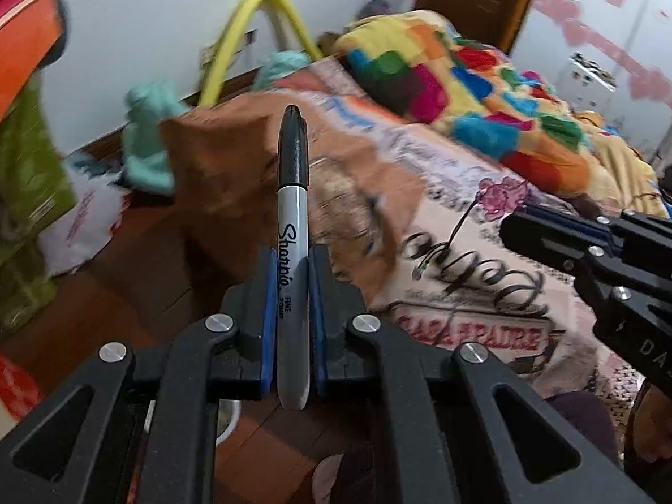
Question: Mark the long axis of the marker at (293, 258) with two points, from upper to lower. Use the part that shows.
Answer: (293, 104) and (294, 409)

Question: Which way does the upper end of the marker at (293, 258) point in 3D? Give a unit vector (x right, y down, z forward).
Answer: [-0.06, -0.93, 0.37]

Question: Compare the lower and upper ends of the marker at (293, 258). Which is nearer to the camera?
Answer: Lower

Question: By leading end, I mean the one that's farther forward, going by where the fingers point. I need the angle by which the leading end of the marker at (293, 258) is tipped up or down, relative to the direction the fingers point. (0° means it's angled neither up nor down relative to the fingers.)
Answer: Up by 39 degrees

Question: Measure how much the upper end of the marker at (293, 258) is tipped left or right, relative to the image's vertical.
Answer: 0 degrees

